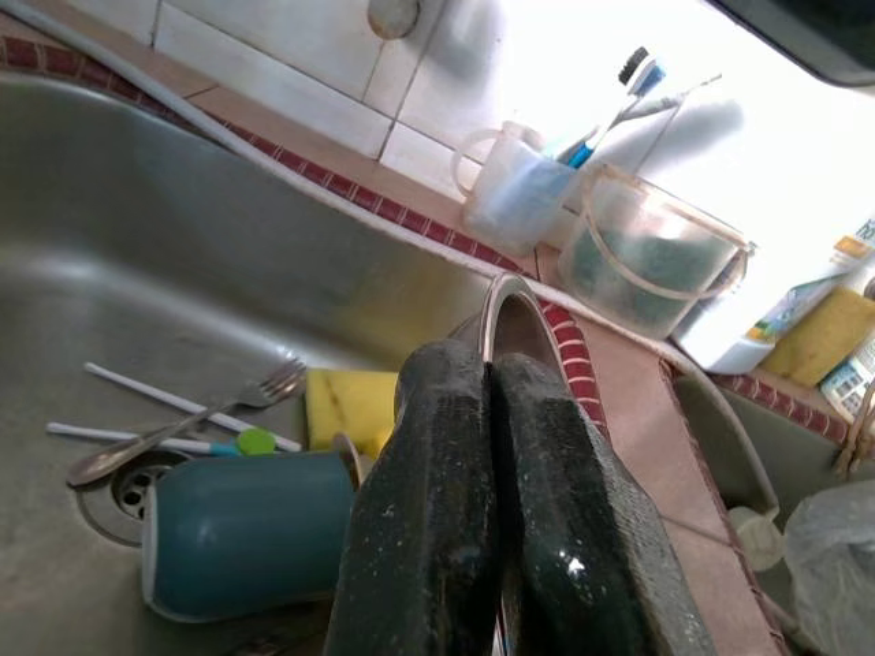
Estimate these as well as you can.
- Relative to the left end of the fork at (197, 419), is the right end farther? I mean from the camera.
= yes
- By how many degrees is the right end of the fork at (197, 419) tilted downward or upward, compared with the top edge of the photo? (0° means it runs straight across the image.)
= 23° up
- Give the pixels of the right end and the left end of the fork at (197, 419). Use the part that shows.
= (307, 371) and (64, 477)
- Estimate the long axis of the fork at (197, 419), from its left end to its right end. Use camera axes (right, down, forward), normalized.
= (0.57, -0.26, 0.78)
